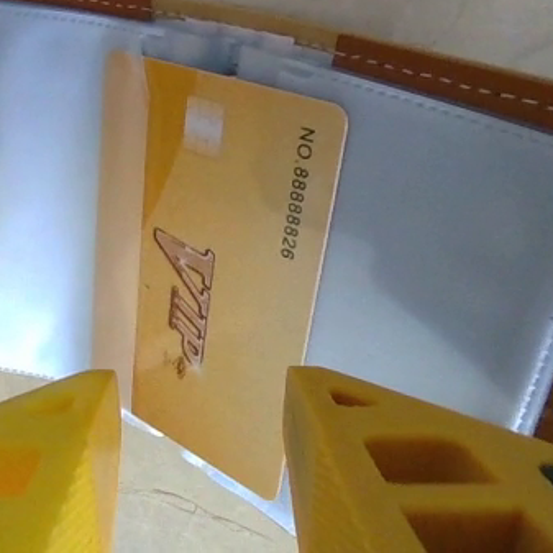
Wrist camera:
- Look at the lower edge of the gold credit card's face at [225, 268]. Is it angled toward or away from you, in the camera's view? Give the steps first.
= Normal (right, down, forward): [-0.45, 0.37, -0.81]
Result: away from me
